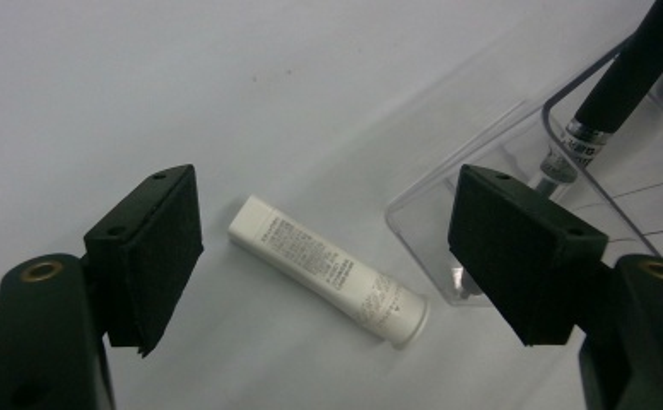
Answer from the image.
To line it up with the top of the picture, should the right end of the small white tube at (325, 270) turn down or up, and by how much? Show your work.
Ends: right (419, 332); left (239, 212)
Result: Turn it 34° up
